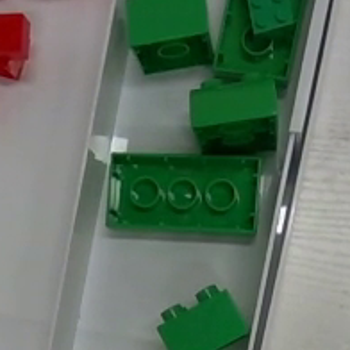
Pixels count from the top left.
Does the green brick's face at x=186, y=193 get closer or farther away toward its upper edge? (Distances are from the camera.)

Farther away

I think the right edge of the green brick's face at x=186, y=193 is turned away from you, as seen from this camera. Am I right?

No

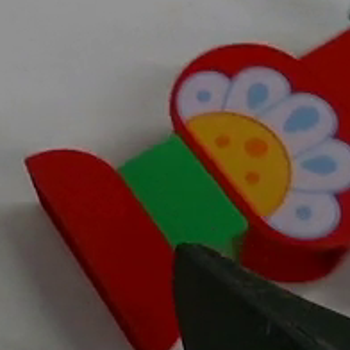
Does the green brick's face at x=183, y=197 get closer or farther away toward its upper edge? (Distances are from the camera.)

Farther away

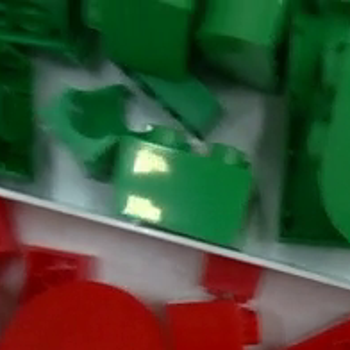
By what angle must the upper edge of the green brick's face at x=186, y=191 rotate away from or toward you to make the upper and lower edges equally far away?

Turn it 7° toward me

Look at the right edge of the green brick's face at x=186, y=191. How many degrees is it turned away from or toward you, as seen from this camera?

8° toward

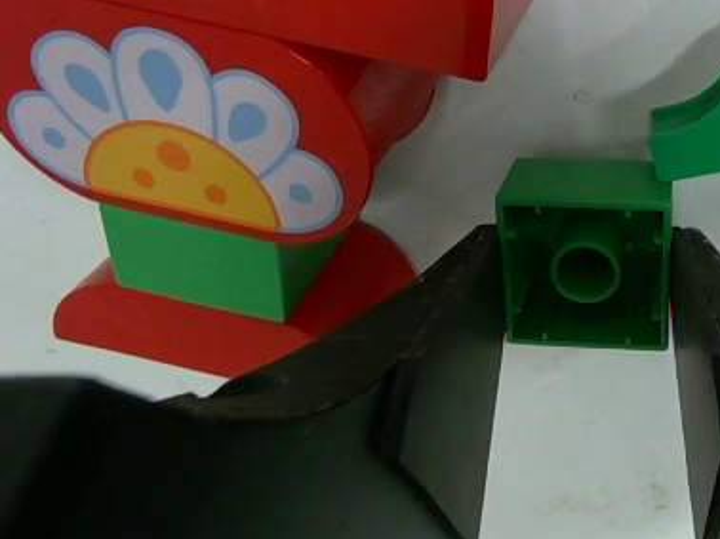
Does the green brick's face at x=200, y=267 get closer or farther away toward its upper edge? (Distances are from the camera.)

Closer

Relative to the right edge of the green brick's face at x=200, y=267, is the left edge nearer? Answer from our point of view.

No

